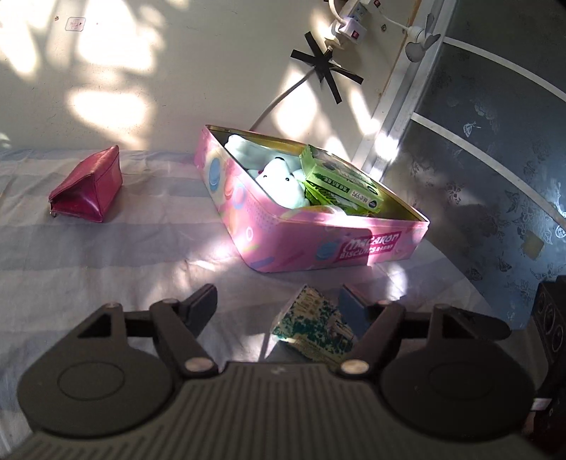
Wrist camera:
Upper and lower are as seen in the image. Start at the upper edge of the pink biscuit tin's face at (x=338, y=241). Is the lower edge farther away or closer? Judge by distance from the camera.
Farther away
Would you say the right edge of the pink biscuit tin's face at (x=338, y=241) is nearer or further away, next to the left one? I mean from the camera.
Further away
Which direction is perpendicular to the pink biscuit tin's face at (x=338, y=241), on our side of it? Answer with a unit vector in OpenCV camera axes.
[0.44, 0.59, -0.68]
